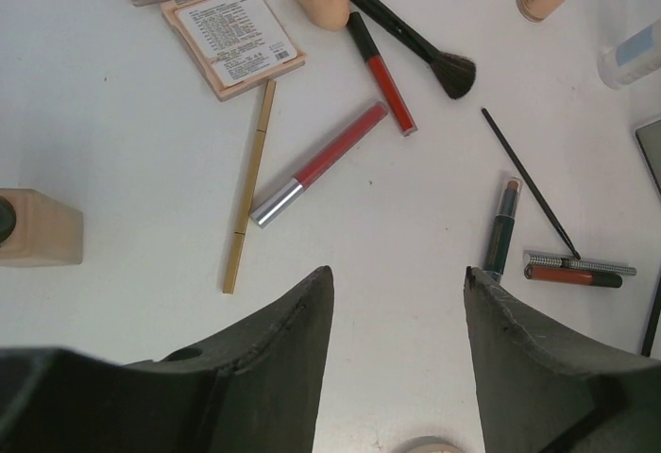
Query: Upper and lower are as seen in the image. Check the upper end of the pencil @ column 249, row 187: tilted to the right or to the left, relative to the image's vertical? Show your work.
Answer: Ends: upper column 272, row 80; lower column 226, row 294
Result: right
